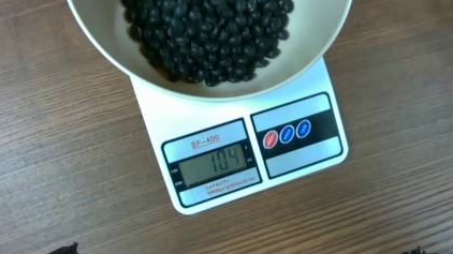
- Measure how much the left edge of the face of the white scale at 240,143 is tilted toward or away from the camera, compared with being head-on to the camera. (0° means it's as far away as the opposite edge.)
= 7 deg toward.
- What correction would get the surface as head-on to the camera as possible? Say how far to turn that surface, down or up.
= Turn it 6 deg up.
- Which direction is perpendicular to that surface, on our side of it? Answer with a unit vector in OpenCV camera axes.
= [0.08, 0.06, -0.99]
